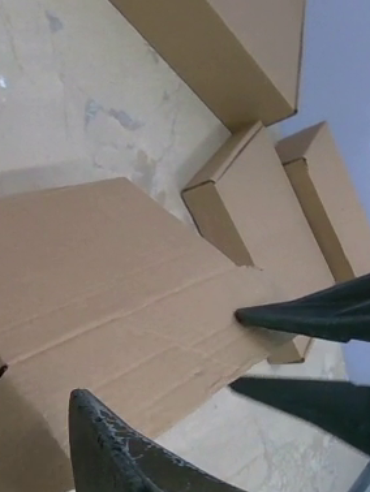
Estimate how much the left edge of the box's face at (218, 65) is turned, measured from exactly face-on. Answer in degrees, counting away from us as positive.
5
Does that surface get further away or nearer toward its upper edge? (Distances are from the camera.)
Nearer
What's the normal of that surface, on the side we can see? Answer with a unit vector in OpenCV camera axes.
[-0.13, 0.84, -0.53]
